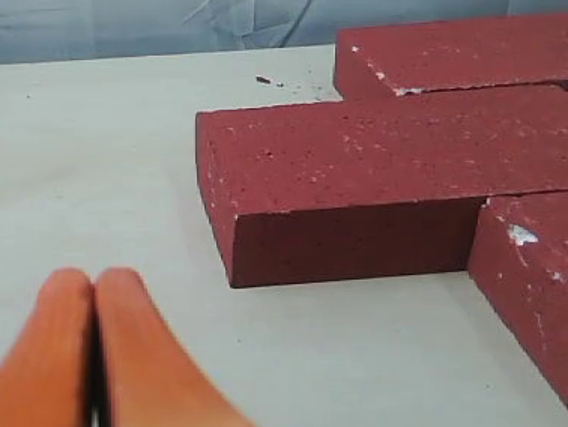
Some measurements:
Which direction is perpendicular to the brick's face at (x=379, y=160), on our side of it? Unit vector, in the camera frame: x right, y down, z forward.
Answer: x=0.08, y=-0.82, z=-0.57
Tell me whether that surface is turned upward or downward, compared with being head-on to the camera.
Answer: Up.
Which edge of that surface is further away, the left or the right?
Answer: Right.
